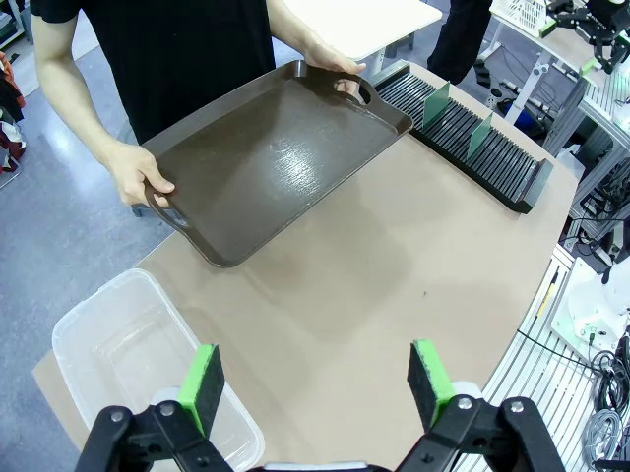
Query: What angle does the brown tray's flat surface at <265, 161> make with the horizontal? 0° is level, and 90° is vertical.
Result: 3 degrees
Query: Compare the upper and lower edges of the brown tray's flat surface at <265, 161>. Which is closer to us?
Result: the lower edge
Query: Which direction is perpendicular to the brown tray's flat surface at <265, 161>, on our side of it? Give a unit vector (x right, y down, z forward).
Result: [0.02, -0.49, -0.87]
